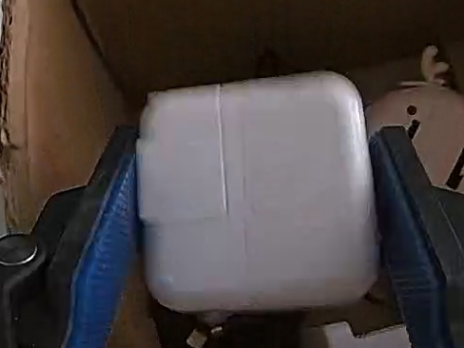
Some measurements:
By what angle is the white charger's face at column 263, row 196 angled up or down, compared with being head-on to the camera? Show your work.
Normal (right, down, forward): [-0.11, -0.24, -0.96]
Result: Up by 12°.
